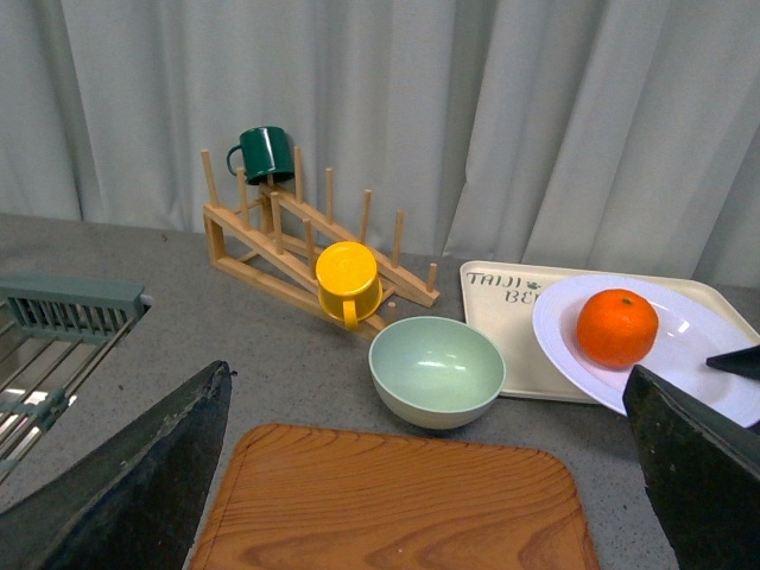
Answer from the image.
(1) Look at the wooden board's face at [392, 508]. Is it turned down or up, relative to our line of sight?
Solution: Up
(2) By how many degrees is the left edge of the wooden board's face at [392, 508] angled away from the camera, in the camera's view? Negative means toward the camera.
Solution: -6
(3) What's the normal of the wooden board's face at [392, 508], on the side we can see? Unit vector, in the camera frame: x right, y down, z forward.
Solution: [0.07, -0.84, -0.54]
